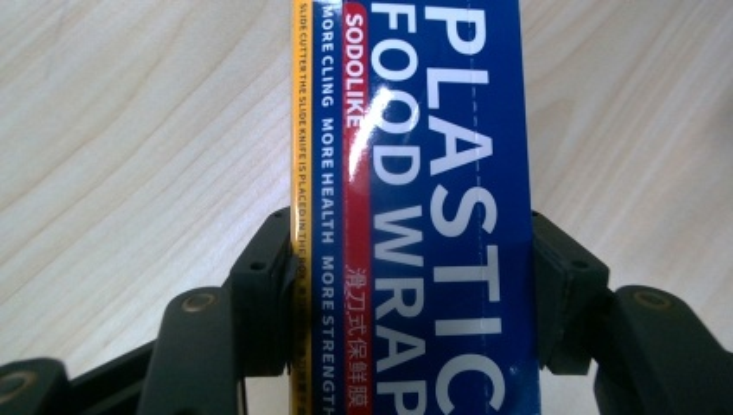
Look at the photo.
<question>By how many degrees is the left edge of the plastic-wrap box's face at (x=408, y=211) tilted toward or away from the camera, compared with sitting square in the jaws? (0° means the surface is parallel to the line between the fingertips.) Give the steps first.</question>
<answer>Normal (right, down, forward): [-0.01, -0.11, -0.99]
Line between the fingertips: [1.00, 0.01, 0.00]
Result: Away from the camera by 1 degree.</answer>
